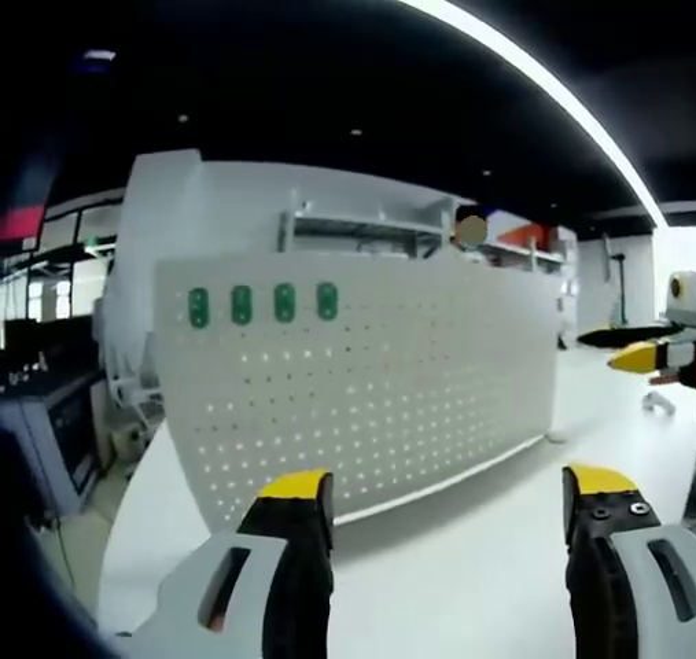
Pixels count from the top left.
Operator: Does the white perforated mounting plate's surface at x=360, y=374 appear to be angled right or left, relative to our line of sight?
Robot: Right
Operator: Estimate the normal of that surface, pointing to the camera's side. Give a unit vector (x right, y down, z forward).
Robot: [0.32, 0.06, -0.95]
